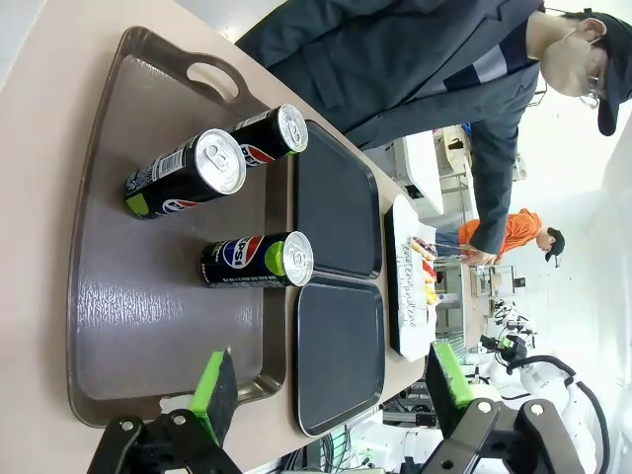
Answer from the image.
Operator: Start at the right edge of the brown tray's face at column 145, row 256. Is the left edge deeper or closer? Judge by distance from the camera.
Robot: Closer.
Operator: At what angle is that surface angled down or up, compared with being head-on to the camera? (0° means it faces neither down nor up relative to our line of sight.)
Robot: 6° up.
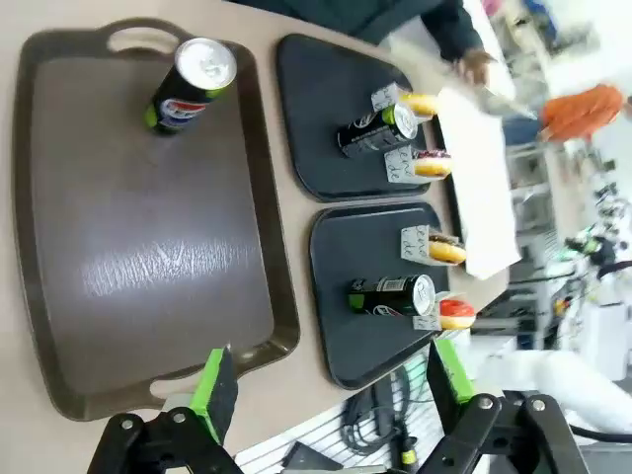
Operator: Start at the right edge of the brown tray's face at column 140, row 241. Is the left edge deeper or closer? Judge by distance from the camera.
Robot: Closer.
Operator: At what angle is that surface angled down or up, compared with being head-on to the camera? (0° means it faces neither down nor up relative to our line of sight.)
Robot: 6° up.
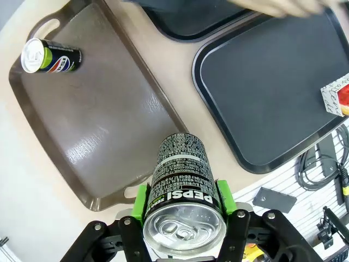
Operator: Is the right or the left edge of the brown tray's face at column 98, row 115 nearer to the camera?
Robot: Right.
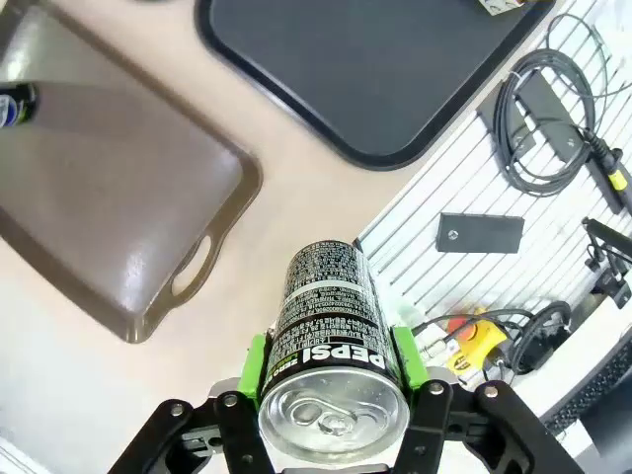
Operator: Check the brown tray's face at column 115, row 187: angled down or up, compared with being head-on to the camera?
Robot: Down.
